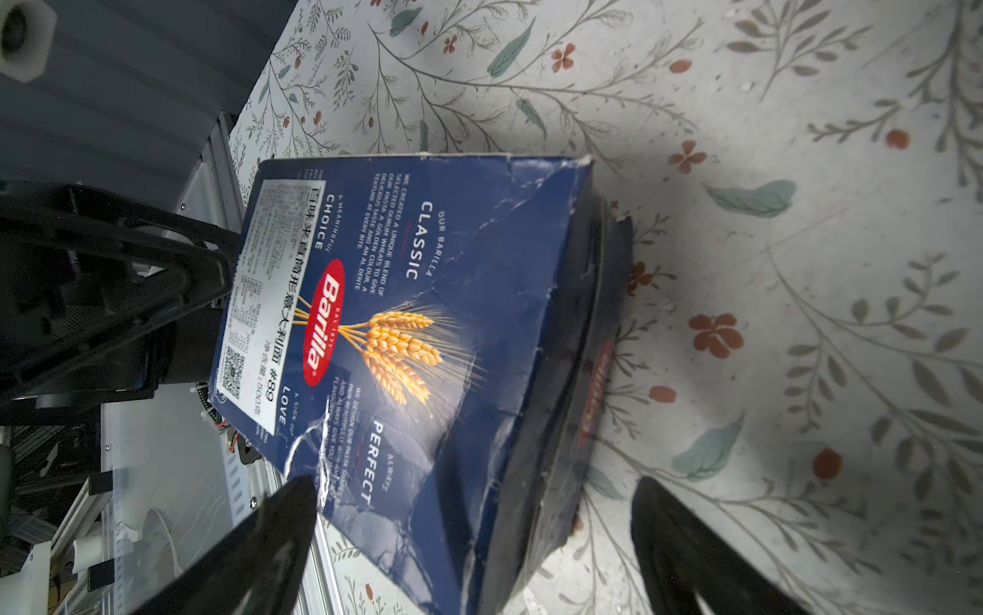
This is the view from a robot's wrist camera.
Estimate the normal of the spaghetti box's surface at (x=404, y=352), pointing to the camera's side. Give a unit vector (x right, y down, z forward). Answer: [-0.48, -0.11, -0.87]
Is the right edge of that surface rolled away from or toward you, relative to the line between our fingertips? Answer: Toward.
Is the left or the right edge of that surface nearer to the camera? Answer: Right.
